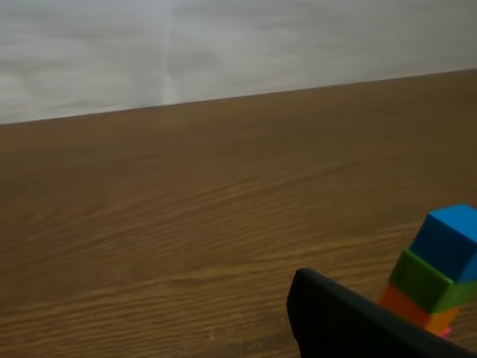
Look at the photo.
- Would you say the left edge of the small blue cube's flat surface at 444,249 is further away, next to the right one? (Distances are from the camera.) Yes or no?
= yes
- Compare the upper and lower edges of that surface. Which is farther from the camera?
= the lower edge
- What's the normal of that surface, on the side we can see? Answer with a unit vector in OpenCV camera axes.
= [-0.81, 0.10, -0.58]
